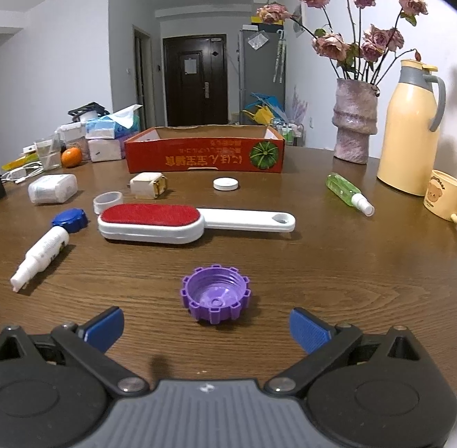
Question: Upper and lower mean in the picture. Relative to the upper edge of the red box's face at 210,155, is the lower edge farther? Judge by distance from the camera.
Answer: Yes

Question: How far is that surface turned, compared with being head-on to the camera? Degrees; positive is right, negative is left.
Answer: -4

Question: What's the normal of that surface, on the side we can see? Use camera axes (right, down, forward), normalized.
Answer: x=-0.01, y=0.51, z=-0.86

